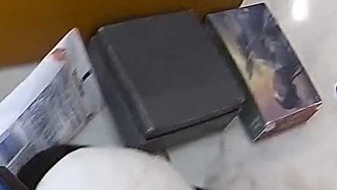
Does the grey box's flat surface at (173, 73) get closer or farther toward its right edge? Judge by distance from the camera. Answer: Farther
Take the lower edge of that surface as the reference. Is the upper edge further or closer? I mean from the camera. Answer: Further
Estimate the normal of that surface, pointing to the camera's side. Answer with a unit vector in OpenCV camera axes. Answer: [0.35, -0.51, -0.79]
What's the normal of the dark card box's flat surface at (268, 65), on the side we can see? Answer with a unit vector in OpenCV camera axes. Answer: [0.34, -0.51, -0.79]
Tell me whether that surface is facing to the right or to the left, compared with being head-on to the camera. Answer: To the right
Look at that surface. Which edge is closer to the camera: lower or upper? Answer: The lower edge
